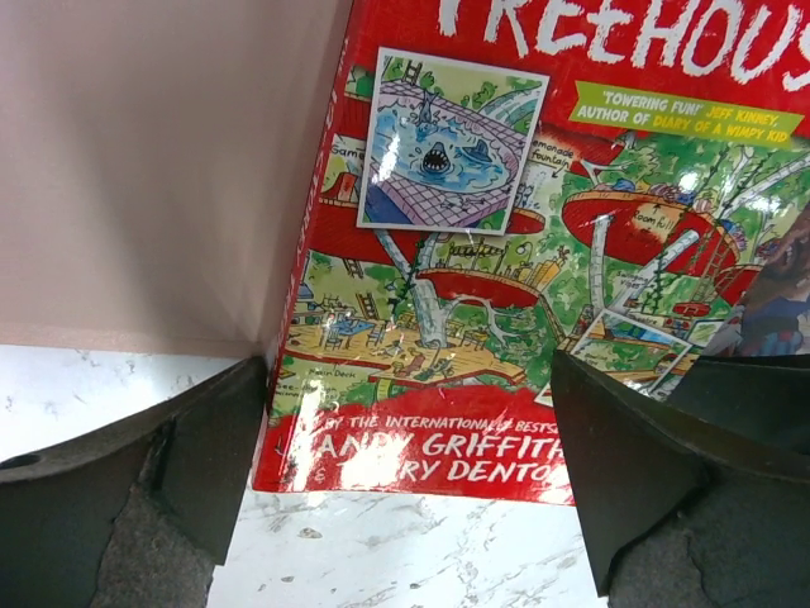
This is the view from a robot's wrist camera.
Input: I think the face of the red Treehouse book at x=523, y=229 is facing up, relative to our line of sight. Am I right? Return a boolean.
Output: false
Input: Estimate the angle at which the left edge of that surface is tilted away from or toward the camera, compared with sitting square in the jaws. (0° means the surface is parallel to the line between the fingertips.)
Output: toward the camera by 10°
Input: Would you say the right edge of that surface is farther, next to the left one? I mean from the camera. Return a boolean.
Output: true
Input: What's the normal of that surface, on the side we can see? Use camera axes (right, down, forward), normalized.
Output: x=0.17, y=0.52, z=-0.84
